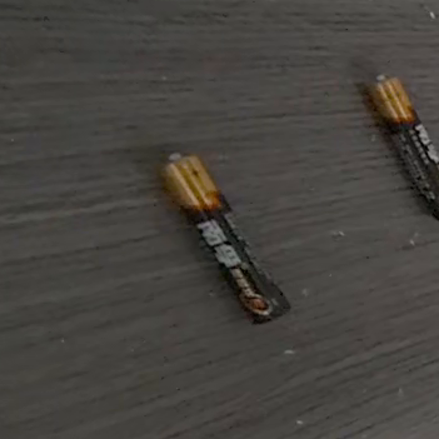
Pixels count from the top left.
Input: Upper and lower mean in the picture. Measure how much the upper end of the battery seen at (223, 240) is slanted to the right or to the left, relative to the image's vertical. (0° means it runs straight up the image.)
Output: 31 deg left
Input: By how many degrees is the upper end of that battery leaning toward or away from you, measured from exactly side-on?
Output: 4 deg toward
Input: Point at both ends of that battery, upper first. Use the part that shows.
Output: (171, 154) and (271, 320)
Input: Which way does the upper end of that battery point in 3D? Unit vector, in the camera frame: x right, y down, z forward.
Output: (-0.43, -0.90, -0.06)
